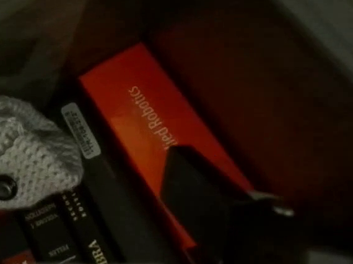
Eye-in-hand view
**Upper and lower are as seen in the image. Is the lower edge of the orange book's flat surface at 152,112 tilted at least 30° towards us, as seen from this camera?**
No.

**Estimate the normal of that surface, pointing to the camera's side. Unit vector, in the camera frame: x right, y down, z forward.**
(0.03, -0.28, -0.96)

